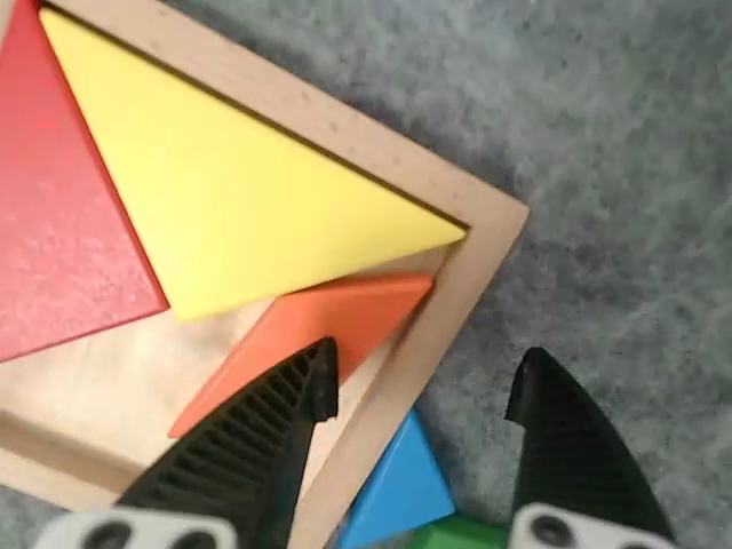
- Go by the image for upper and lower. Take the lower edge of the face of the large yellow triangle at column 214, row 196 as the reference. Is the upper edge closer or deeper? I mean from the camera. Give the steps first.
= Normal (right, down, forward): (0.08, 0.31, -0.95)
Result: Closer.
